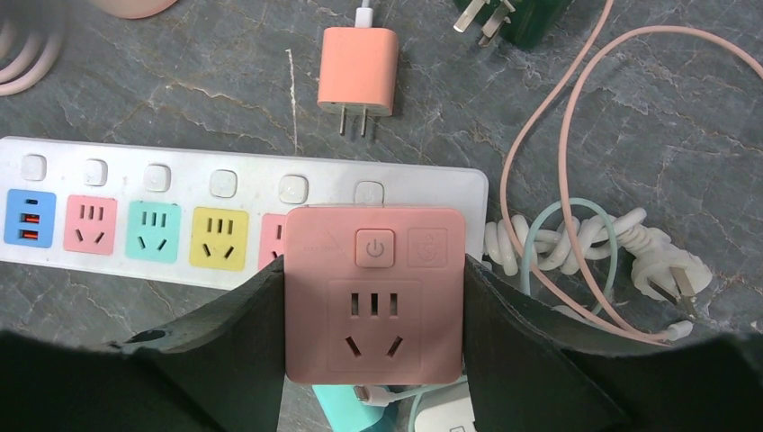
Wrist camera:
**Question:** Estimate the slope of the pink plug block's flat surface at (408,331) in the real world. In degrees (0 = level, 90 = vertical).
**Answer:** 10°

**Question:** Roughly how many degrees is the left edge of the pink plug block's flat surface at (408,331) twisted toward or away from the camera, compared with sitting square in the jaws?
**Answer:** toward the camera by 2°

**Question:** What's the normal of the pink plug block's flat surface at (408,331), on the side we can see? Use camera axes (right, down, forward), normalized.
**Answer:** x=0.04, y=0.00, z=-1.00

